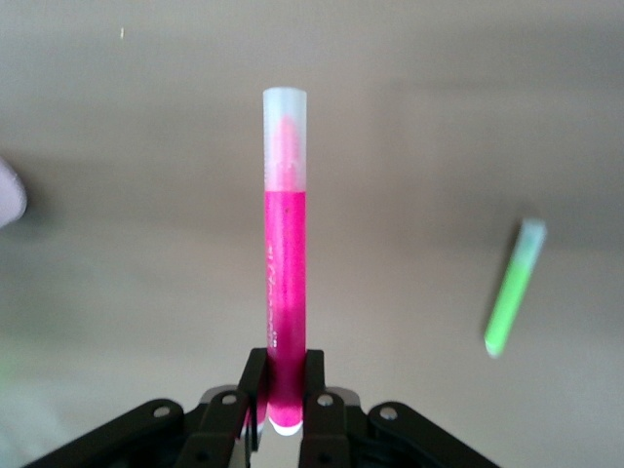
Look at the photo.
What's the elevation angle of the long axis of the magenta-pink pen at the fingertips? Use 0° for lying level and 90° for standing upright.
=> 23°.
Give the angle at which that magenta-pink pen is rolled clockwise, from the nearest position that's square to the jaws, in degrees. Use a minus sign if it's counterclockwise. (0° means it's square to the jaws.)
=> 1
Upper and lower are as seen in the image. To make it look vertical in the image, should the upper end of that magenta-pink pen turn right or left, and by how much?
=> 0°.
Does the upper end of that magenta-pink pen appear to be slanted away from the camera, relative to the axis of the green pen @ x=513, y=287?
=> Yep.
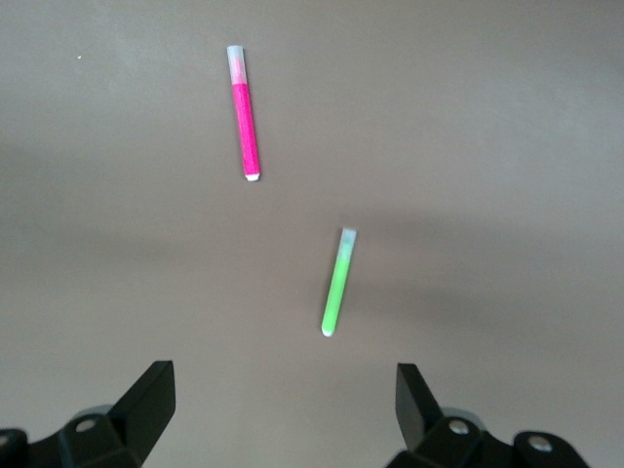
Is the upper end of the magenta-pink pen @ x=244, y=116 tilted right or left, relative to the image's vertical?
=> Left.
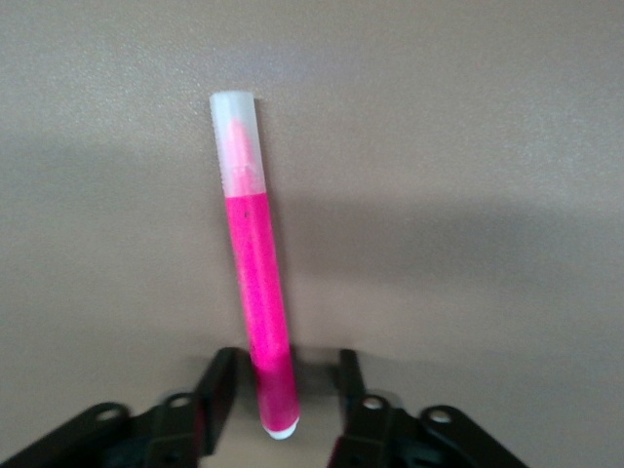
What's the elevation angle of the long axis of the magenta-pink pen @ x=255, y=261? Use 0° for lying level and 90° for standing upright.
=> 1°.
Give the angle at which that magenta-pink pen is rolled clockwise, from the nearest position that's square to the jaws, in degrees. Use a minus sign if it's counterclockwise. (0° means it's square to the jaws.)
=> -7
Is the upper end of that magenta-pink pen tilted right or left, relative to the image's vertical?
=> Left.
